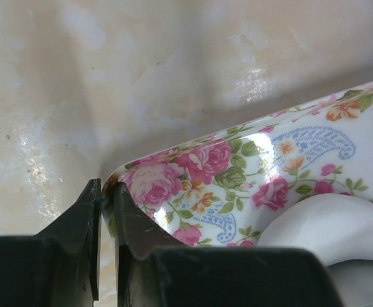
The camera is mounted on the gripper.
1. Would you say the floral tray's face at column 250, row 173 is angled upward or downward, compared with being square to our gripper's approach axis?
Up
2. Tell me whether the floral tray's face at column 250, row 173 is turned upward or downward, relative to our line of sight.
Down
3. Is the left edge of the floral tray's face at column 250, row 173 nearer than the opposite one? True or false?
True
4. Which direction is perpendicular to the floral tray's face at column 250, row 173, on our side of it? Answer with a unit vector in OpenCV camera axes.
x=0.14, y=0.26, z=-0.96
